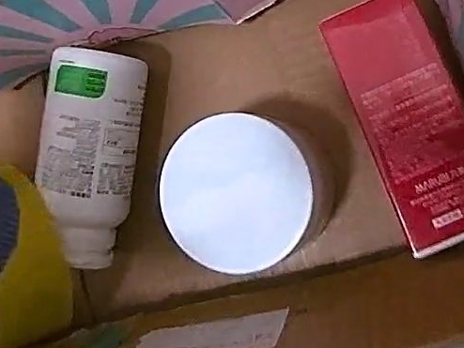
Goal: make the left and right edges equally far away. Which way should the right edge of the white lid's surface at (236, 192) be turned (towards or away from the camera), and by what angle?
turn it away from the camera by 21°
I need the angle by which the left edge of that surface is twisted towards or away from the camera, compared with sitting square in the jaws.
away by 20°
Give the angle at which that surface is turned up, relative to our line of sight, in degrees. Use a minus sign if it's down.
-4
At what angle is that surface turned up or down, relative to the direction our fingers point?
up by 28°
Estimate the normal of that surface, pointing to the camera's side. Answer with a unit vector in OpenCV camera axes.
x=-0.37, y=0.03, z=-0.93
